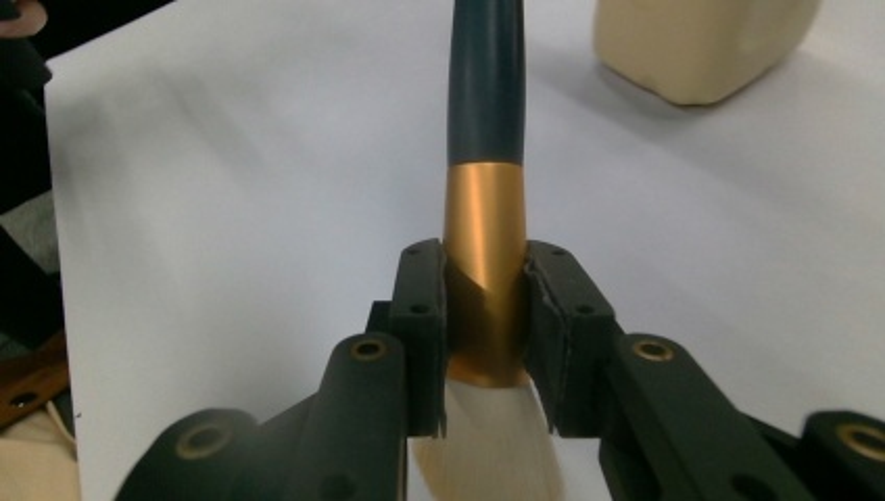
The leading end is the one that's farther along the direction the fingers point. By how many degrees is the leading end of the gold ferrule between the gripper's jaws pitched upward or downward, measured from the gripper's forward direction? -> 73° up
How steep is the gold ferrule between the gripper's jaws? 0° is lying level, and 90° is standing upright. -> 35°
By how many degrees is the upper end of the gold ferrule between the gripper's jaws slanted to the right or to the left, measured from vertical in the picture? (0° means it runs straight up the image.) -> 2° left
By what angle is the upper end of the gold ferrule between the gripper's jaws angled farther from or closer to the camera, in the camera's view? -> 5° closer
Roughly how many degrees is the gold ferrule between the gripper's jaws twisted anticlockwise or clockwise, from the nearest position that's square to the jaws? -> 3° anticlockwise
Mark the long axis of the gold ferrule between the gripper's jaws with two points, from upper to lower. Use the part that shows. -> (x=481, y=163) and (x=490, y=387)
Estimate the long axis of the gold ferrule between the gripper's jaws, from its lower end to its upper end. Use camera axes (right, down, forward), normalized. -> [-0.04, -1.00, -0.02]
